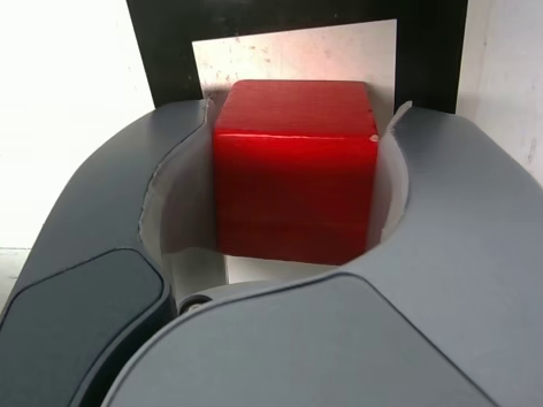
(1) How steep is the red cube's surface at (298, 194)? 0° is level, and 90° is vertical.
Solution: 9 degrees
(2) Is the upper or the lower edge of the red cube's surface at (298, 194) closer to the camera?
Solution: upper
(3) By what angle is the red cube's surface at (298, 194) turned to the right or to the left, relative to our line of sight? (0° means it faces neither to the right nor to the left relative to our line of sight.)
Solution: 4 degrees left
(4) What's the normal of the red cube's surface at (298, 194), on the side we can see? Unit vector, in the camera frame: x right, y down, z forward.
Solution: (-0.11, 0.51, -0.85)
